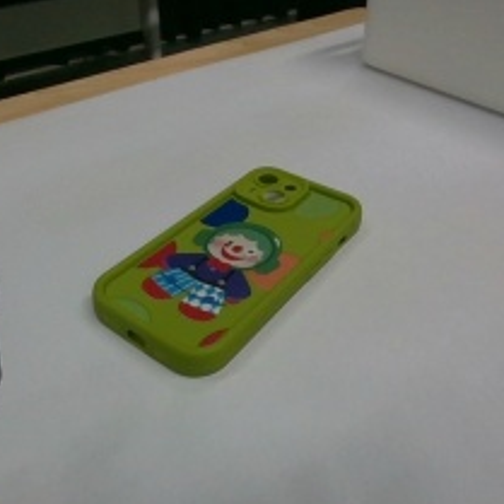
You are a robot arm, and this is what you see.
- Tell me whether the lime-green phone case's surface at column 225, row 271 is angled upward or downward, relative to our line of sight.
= Up
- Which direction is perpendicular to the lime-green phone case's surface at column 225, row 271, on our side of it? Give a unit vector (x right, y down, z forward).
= [0.04, -0.78, -0.63]
